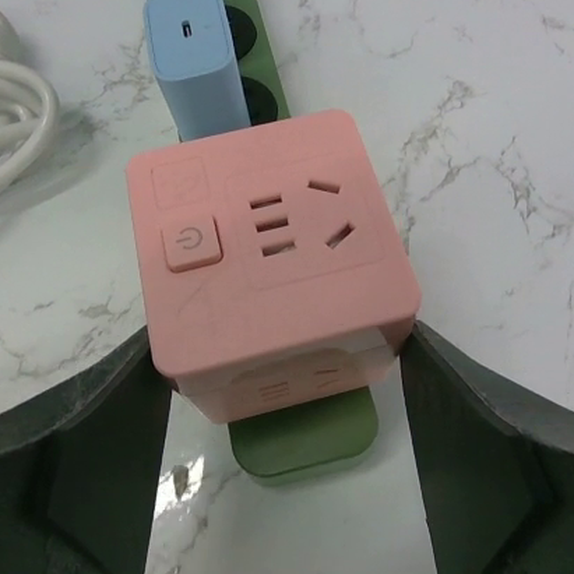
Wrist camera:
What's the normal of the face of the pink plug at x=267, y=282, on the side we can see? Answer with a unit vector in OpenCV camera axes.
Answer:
x=-0.04, y=-0.30, z=-0.95
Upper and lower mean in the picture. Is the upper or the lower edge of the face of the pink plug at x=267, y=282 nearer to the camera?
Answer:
lower
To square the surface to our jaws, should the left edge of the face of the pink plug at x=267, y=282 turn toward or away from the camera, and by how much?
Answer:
turn it toward the camera by 2 deg
